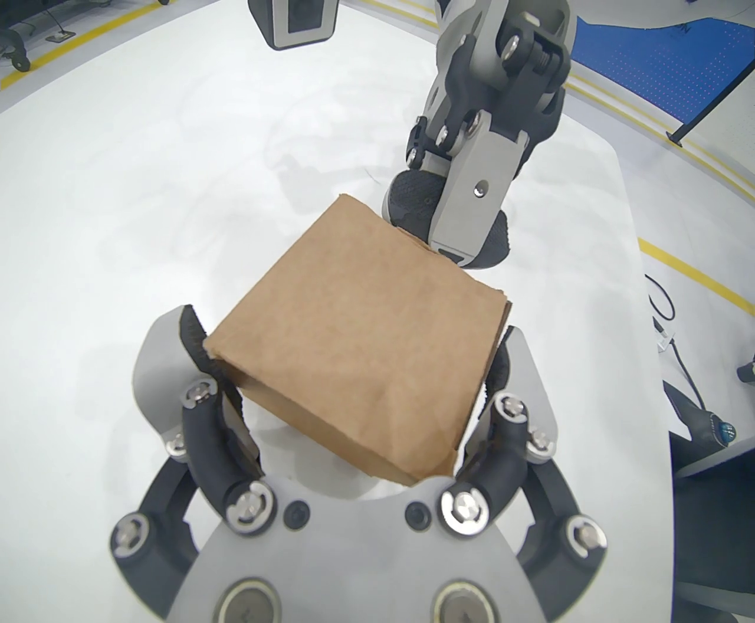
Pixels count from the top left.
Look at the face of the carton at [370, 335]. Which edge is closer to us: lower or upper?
the lower edge
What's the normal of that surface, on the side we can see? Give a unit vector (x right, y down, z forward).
(0.30, -0.47, -0.83)
